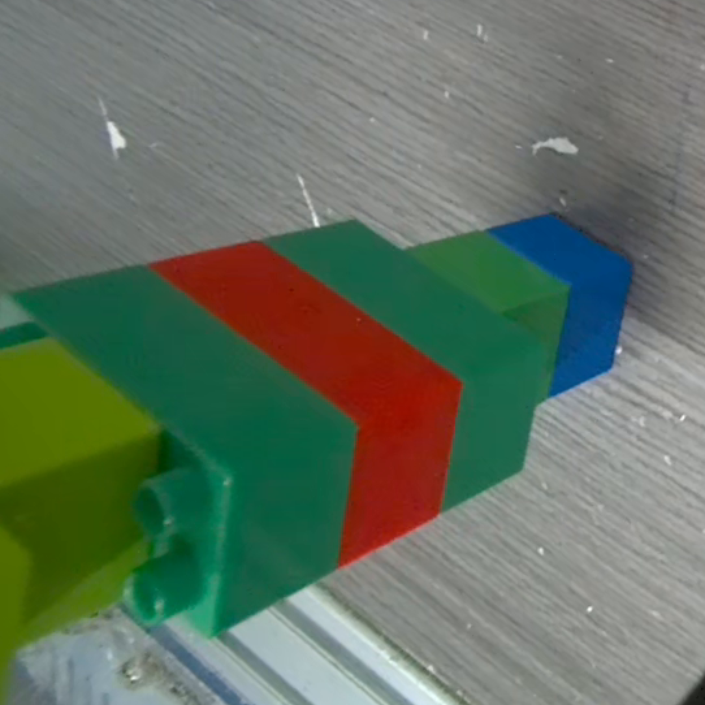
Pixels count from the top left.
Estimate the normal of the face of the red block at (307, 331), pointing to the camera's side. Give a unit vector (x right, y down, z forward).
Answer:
x=0.10, y=-0.75, z=-0.65
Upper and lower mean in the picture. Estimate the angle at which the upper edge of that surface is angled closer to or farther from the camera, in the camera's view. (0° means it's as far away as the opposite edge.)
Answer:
50° farther
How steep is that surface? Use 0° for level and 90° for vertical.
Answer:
89°
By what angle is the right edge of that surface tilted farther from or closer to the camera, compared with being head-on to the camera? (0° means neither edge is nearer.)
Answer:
8° farther
